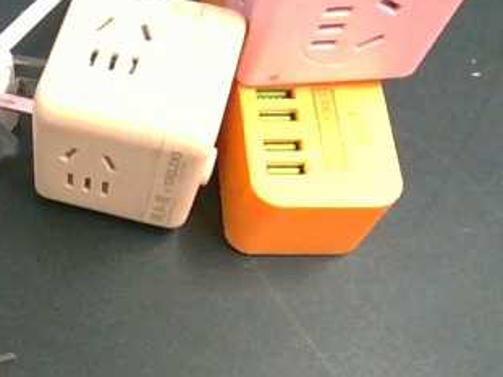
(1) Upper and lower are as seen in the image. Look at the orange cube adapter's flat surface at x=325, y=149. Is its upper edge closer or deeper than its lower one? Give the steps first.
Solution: Normal (right, down, forward): (0.23, -0.54, -0.81)
Result: Deeper
